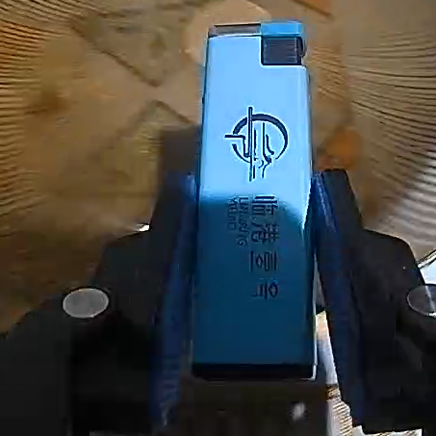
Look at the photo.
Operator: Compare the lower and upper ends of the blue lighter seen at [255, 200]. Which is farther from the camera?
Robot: Upper
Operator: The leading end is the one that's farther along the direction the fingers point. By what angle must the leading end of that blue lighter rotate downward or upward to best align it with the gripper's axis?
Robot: Turn it 39 degrees down
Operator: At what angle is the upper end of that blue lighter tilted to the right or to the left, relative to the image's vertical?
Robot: 1 degree left
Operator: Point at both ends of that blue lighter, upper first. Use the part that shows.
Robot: [253, 20] and [256, 379]
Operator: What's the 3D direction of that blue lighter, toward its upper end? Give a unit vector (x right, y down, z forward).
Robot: (0.02, -0.95, 0.32)
